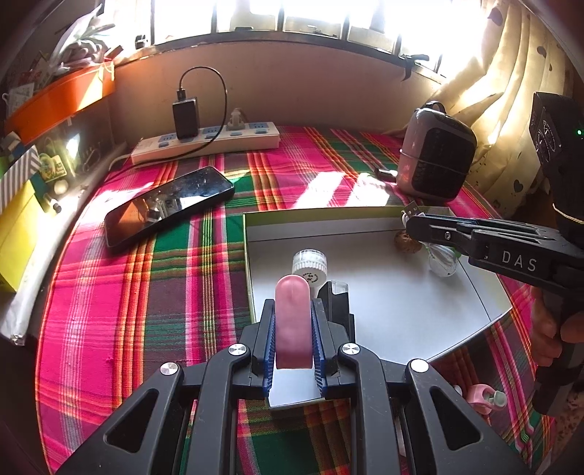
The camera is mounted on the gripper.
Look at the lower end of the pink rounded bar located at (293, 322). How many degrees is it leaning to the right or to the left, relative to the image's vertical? 2 deg right
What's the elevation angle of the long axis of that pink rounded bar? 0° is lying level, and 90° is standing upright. 11 deg
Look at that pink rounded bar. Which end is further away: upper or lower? upper
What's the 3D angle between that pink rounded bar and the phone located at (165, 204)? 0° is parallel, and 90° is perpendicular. 51 deg
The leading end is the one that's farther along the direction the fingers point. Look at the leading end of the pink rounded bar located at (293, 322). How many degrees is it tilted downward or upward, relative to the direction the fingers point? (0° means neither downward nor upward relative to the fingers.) 45 deg up
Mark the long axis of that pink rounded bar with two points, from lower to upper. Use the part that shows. (294, 368) and (291, 275)
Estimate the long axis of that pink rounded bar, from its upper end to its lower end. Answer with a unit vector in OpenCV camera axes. [0.03, 0.84, -0.54]
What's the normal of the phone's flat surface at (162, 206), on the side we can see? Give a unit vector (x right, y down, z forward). [0.09, -0.68, -0.73]
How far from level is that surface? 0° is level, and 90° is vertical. 0 deg
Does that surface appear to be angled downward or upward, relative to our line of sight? up
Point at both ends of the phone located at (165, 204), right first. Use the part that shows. (230, 176) and (104, 239)
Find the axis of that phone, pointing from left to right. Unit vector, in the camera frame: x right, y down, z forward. [0.74, -0.45, 0.51]
